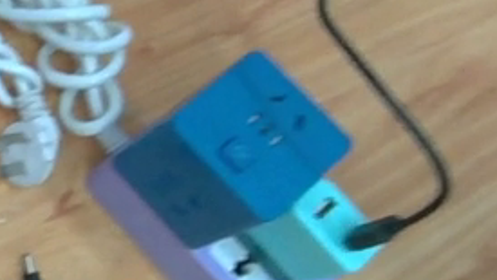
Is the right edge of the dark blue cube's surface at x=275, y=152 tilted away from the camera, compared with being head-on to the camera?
yes
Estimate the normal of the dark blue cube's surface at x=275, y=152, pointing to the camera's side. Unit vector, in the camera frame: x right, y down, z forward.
[0.52, -0.32, -0.79]
